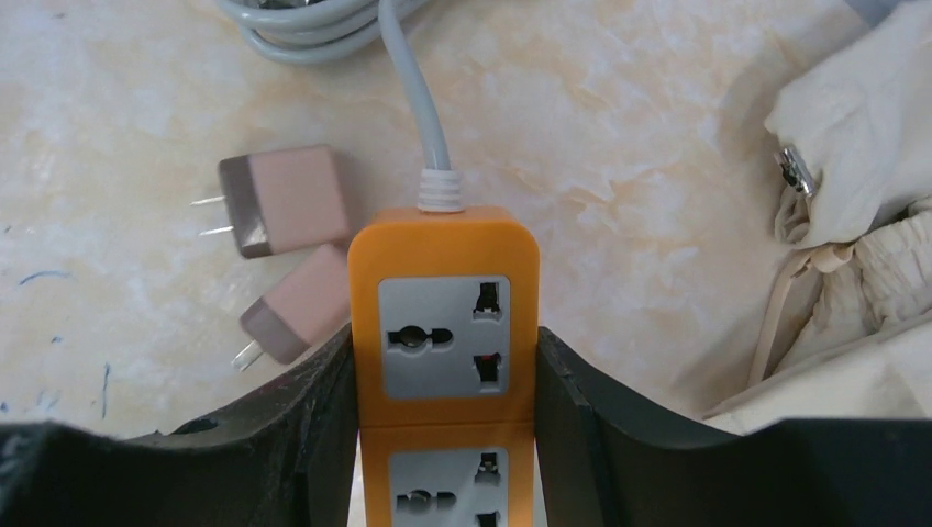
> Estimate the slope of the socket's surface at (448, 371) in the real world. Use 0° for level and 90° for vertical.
8 deg
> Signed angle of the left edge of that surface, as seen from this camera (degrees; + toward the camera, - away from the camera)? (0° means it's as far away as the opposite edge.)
2
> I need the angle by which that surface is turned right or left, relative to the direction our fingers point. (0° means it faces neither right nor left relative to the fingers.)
5 deg right
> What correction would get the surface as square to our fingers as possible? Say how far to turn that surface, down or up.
turn it 39 deg down
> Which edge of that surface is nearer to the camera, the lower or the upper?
upper
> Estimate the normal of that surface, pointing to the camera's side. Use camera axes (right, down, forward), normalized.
(0.07, 0.17, -0.98)
